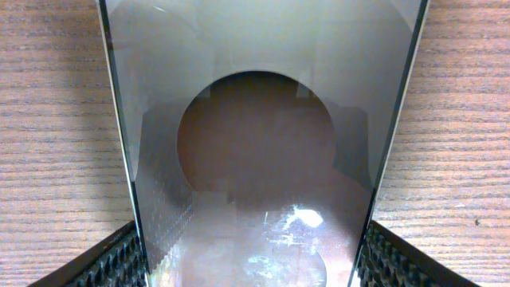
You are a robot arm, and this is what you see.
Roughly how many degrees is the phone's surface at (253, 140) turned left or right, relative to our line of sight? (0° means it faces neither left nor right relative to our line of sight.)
Right by 1 deg
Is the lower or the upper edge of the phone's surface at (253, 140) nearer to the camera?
The upper edge
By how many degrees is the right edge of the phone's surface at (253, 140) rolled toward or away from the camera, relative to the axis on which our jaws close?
Away from the camera by 2 deg
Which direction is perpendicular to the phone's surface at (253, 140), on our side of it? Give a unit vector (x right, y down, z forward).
(0.02, 0.35, -0.94)
